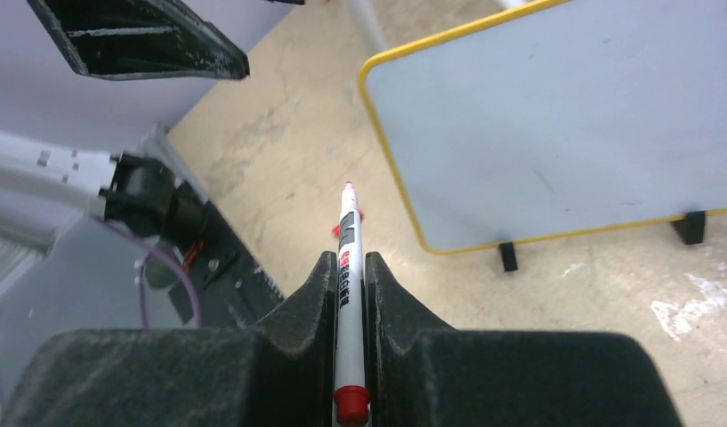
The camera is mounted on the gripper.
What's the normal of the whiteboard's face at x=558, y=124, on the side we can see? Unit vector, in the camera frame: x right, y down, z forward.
x=-0.20, y=0.69, z=-0.70
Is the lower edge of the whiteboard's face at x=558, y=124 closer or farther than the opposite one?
Farther
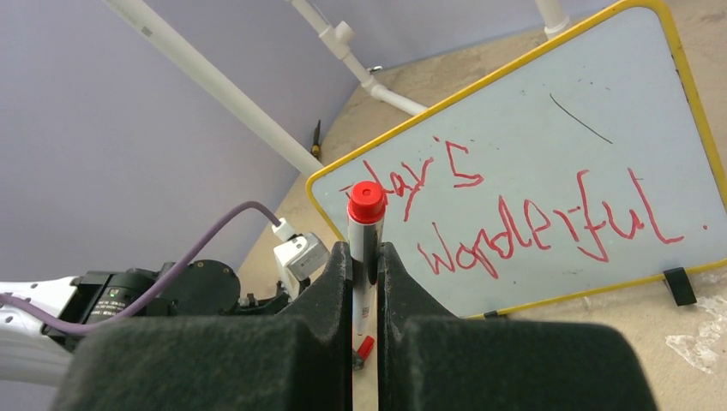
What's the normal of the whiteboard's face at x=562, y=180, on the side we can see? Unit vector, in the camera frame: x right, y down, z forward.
x=-0.32, y=0.50, z=-0.80
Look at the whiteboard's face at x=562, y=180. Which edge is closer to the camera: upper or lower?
The upper edge
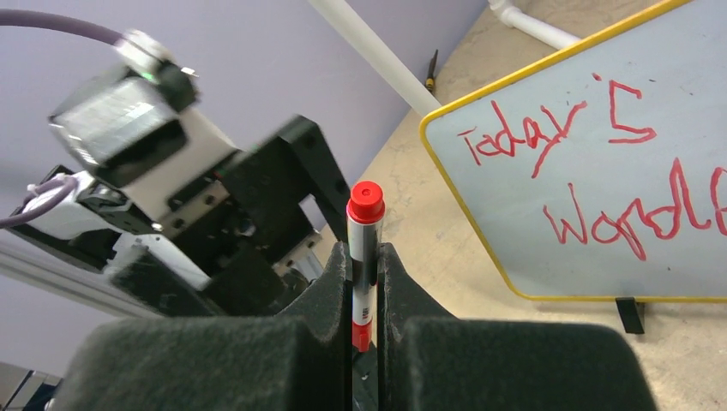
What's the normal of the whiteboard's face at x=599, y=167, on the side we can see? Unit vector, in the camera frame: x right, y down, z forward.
x=-0.56, y=0.58, z=-0.59
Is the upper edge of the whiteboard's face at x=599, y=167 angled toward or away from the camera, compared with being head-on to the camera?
Toward the camera
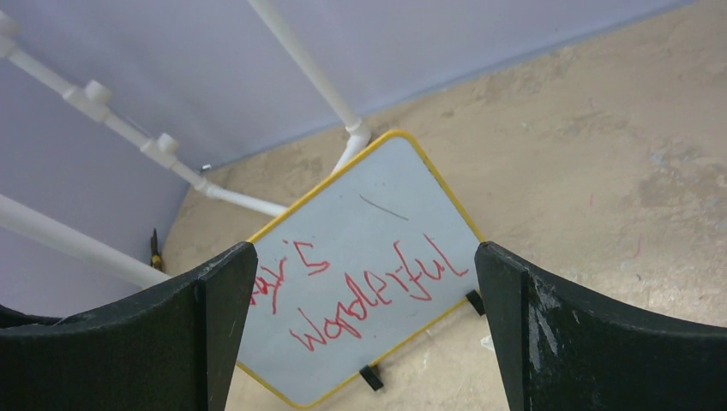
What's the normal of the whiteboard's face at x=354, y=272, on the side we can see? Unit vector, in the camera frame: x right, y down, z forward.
x=0.14, y=0.36, z=-0.92
